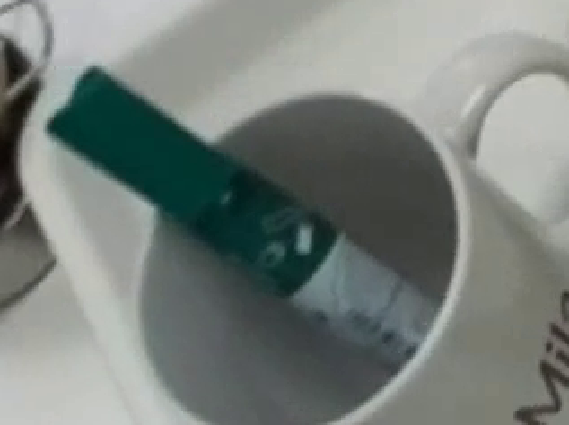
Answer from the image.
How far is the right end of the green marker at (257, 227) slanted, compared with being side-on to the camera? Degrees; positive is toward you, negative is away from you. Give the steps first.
Ends: right (423, 342); left (66, 95)
Axis, left to right (right, down, forward): (0.80, 0.59, 0.09)
Result: -5

